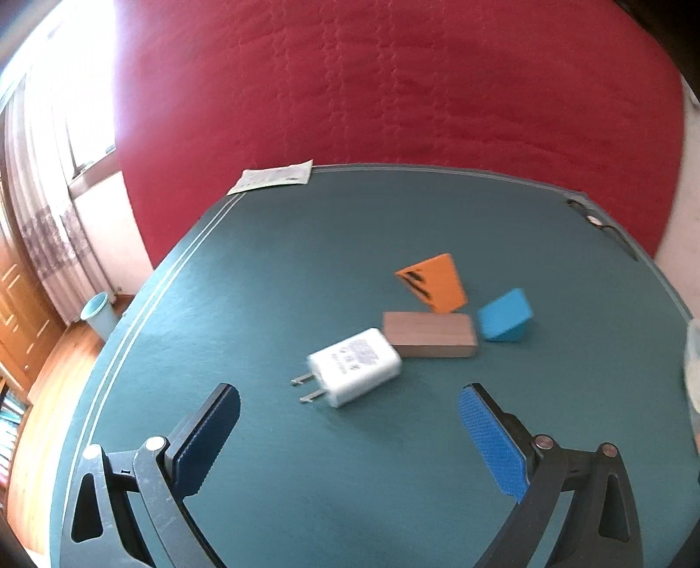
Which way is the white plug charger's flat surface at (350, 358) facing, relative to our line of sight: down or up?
up
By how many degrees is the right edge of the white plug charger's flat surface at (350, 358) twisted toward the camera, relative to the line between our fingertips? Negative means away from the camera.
0
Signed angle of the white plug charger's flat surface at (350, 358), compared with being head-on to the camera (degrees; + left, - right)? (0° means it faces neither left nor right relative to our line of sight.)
-1
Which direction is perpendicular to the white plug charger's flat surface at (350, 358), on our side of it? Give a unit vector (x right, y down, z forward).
[0.01, -0.74, -0.68]
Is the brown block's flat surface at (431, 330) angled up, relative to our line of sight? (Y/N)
Y
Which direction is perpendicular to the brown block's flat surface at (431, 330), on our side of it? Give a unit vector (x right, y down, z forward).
[-0.06, -0.74, -0.67]
